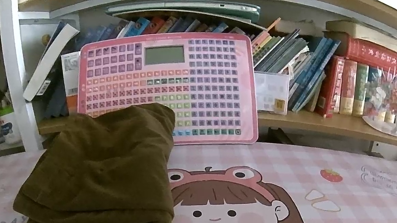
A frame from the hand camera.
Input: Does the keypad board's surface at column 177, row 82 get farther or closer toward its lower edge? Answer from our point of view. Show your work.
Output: Normal (right, down, forward): (0.10, -0.14, -0.99)
Result: Closer.
